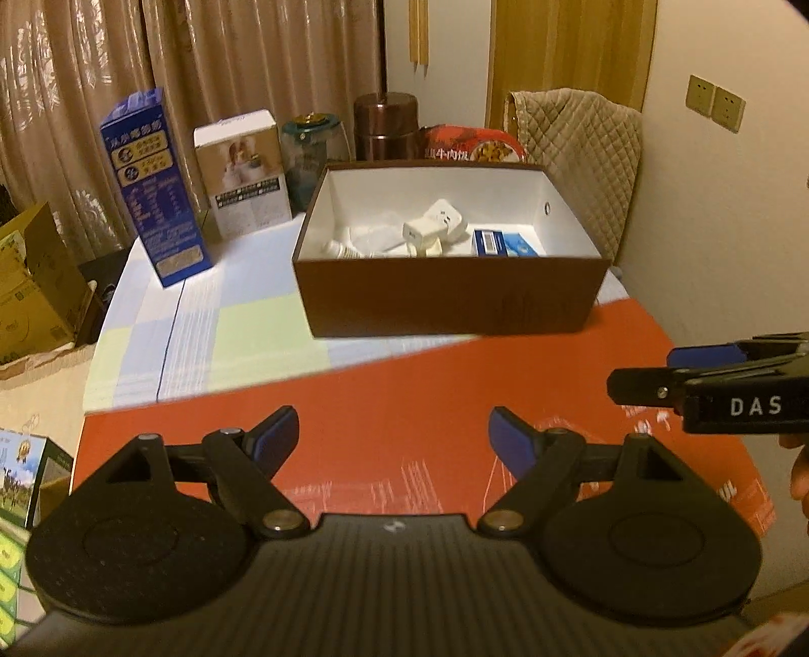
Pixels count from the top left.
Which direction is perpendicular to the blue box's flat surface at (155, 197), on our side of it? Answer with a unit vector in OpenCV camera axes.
(0.56, 0.62, -0.55)
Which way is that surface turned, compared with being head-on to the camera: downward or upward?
down
